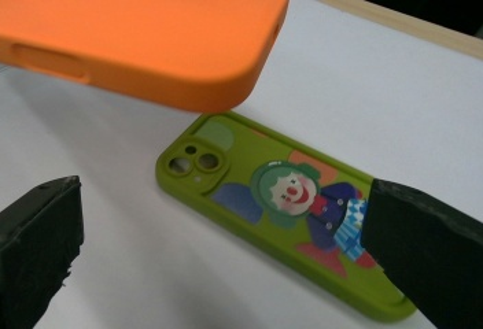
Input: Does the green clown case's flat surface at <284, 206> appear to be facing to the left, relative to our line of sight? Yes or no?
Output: No
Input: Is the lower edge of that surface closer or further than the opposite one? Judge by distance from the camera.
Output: Closer
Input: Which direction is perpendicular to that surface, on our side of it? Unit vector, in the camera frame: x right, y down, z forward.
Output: (0.14, -0.60, -0.78)
